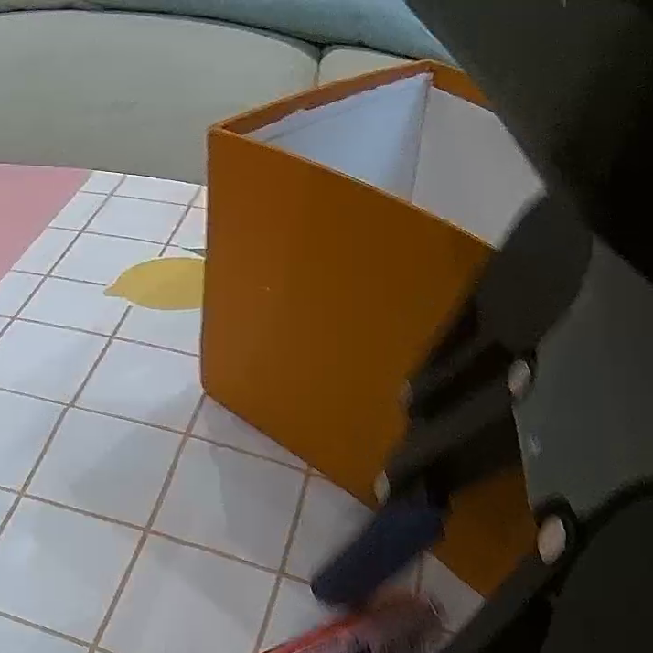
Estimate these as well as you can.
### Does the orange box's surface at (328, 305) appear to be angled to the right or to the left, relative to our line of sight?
To the left

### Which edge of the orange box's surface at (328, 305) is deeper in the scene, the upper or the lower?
The lower edge

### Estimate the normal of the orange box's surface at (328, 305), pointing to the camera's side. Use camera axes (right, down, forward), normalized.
[-0.51, 0.42, -0.75]

